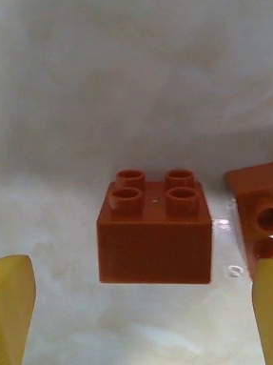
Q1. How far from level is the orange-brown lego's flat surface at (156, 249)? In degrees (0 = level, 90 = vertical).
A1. 1 deg

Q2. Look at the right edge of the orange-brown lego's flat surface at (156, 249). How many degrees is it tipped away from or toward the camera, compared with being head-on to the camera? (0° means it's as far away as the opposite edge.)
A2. 1 deg toward

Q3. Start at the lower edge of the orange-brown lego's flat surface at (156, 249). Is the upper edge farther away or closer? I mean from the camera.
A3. closer

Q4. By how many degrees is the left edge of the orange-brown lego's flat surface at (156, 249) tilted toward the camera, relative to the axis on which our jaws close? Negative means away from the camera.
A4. -3

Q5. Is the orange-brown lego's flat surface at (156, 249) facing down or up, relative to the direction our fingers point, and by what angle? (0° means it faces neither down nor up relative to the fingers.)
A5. 13 deg up

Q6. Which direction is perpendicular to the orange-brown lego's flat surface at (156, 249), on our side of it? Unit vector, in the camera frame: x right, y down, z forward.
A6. x=-0.07, y=0.34, z=-0.94

